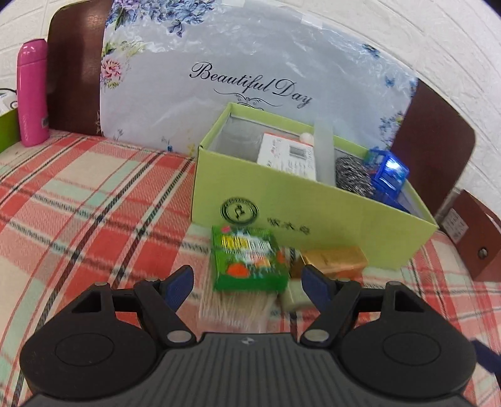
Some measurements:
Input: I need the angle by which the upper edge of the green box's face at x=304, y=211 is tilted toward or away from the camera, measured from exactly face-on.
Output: Toward by 41 degrees
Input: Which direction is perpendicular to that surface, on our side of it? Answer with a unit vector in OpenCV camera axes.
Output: [-0.10, 0.63, -0.77]
